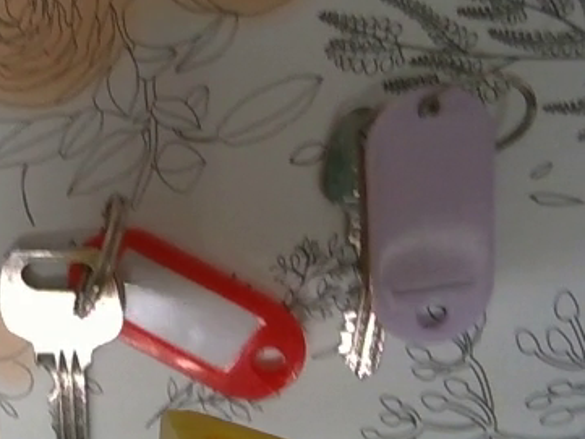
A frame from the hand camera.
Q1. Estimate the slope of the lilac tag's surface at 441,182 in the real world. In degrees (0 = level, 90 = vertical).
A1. 4 deg

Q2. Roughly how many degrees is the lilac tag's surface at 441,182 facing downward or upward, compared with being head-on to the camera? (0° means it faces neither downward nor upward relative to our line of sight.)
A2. 16 deg down

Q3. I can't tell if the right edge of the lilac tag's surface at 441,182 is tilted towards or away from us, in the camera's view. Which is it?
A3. away

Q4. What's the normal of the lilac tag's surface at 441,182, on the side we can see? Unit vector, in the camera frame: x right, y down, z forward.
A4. (0.24, 0.31, -0.92)

